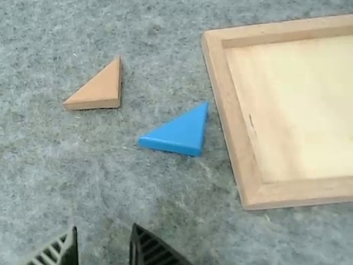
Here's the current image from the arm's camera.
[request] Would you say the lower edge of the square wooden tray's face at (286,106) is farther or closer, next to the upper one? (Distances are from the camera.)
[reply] Closer.
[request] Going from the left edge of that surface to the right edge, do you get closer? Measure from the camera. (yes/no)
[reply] No.
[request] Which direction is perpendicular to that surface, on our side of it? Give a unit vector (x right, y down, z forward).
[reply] x=0.08, y=-0.56, z=-0.83
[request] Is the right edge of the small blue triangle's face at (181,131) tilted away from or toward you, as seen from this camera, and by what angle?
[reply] Away from me by 6 degrees.
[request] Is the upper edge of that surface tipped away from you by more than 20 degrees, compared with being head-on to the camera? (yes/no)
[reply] Yes.
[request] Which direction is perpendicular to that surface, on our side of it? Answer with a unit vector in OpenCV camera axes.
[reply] x=0.07, y=-0.56, z=-0.82
